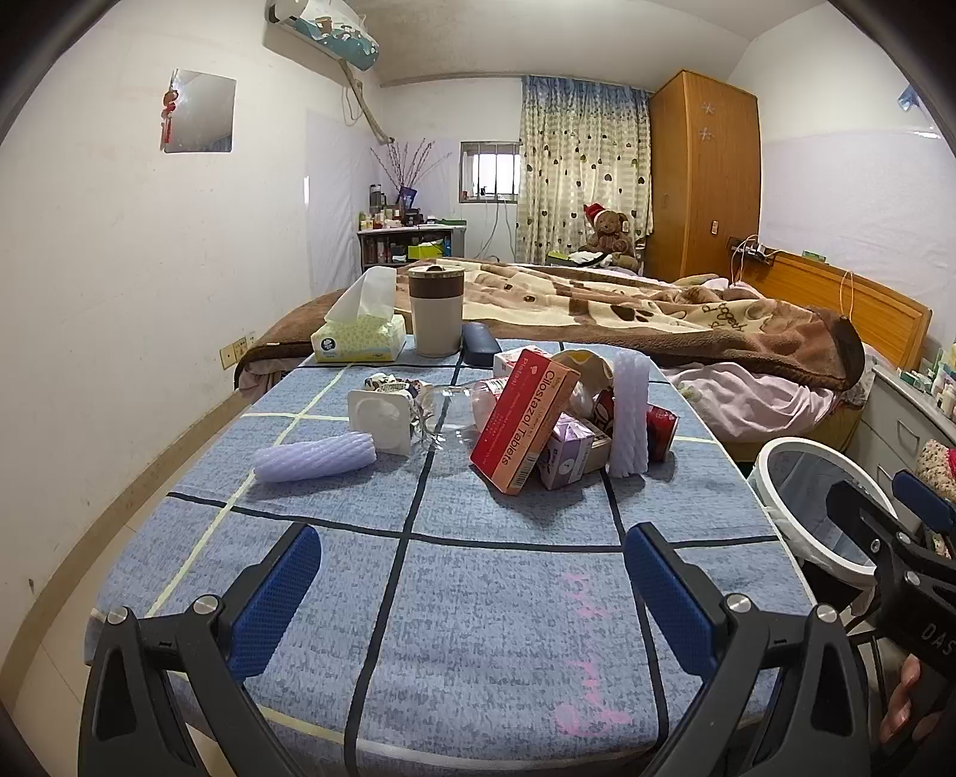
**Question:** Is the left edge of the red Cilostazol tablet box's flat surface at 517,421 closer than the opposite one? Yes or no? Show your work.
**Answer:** Normal (right, down, forward): [-0.76, -0.27, -0.59]
Result: no

